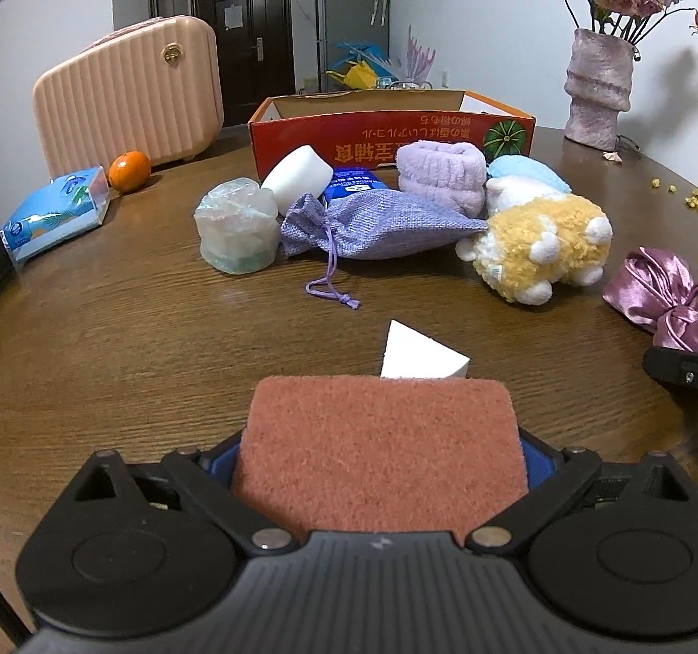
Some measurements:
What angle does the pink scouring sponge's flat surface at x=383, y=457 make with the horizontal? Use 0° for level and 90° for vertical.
1°.
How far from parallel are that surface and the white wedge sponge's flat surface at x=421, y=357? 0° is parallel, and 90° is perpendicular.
1°.
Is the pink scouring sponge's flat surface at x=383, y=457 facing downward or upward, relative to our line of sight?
Up.
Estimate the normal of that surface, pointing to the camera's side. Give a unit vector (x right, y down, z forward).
(-0.05, -0.73, -0.68)
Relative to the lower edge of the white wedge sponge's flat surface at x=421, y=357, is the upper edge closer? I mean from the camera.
No.
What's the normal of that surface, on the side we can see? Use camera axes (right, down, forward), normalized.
(-0.07, -0.73, -0.68)
